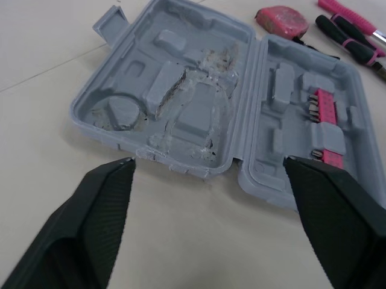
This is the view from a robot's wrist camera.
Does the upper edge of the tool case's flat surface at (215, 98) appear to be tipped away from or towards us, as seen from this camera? Away
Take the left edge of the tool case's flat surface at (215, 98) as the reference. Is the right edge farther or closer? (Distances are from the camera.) Farther
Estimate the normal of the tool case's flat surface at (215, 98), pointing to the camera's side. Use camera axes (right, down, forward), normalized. [0.16, -0.52, -0.84]
